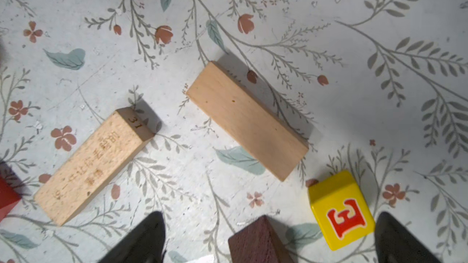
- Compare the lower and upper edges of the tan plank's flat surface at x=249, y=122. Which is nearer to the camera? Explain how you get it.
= Normal (right, down, forward): [-0.19, 0.21, -0.96]
Result: upper
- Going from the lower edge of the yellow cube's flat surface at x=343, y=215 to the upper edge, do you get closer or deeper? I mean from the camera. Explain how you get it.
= Normal (right, down, forward): [-0.22, 0.19, -0.96]
Result: closer
